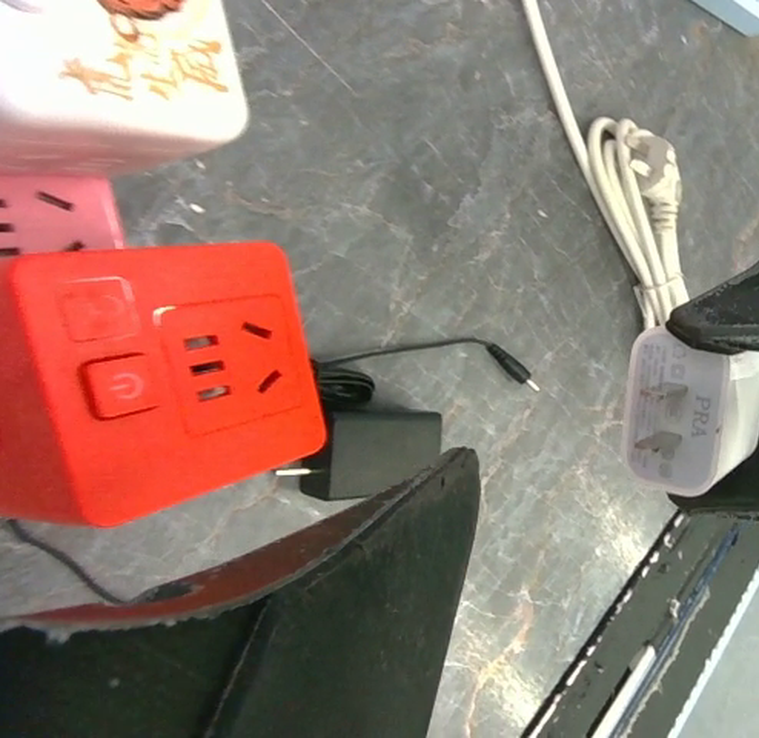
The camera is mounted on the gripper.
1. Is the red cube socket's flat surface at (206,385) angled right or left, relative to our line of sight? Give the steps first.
Normal (right, down, forward): (0.64, -0.04, -0.77)
Result: right
